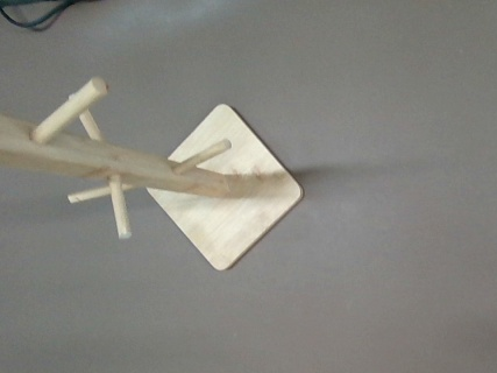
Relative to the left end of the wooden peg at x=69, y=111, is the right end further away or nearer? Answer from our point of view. Nearer.
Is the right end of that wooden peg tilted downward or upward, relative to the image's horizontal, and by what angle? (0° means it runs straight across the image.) 40° upward.
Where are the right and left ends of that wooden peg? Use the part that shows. x=104, y=82 and x=34, y=140
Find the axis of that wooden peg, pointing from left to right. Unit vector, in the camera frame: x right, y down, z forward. [0.69, -0.35, -0.64]
